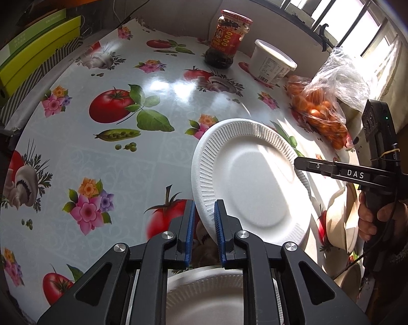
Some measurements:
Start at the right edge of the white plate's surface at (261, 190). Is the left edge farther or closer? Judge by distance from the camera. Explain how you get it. Normal (right, down, forward): [0.33, -0.41, -0.85]
Result: Closer.
